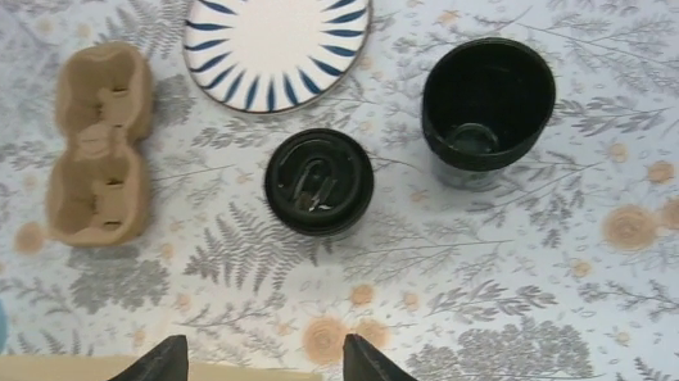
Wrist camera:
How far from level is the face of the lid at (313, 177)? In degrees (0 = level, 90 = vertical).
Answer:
3 deg
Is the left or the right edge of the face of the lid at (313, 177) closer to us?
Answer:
Right
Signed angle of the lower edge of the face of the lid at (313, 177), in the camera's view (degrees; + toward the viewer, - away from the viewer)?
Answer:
17
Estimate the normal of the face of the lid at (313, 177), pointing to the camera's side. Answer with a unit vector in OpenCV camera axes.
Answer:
x=-0.09, y=-0.27, z=-0.96
